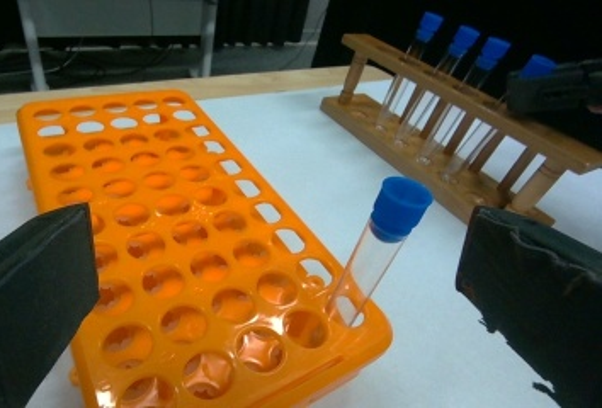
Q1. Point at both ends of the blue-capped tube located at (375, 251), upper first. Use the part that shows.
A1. (416, 181) and (335, 320)

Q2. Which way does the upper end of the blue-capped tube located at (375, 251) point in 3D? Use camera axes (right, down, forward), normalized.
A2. (0.25, -0.74, -0.62)

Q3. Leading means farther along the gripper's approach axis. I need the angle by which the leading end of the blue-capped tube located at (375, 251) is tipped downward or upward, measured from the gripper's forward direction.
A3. 66 degrees down

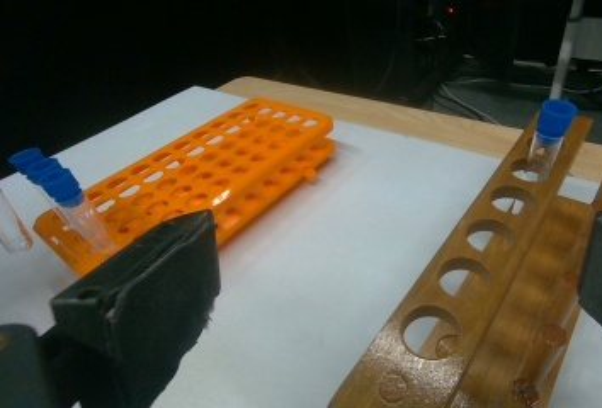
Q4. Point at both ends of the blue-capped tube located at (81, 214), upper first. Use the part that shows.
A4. (50, 171) and (109, 254)

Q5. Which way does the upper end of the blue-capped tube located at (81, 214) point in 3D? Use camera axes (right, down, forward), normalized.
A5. (-0.09, -0.72, -0.68)

